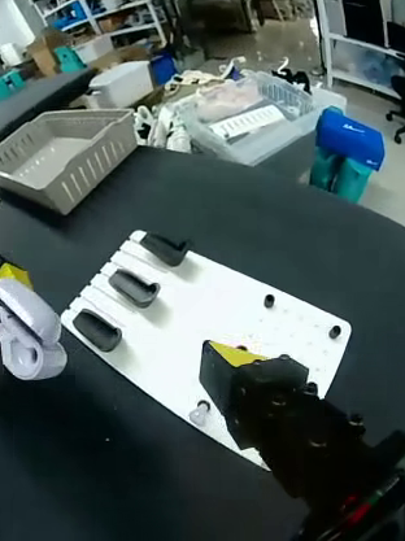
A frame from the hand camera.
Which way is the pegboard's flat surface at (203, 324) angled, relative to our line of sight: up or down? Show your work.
Normal (right, down, forward): (-0.10, -0.53, -0.84)
Result: up
